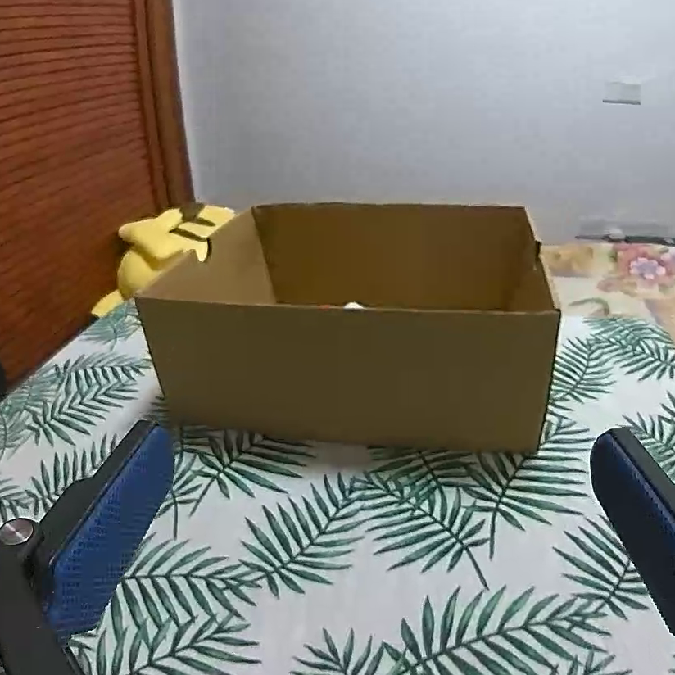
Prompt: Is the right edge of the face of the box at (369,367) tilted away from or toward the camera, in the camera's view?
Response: toward

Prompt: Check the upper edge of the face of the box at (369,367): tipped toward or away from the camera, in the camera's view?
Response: toward

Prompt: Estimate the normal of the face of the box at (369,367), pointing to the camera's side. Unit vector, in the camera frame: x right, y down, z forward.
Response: [-0.23, 0.55, -0.80]

